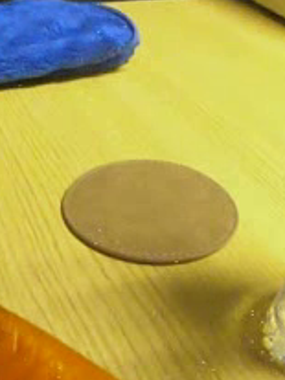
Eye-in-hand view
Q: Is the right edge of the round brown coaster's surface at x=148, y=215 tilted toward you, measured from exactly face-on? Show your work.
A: Normal (right, down, forward): [0.15, -0.79, -0.59]
Result: no
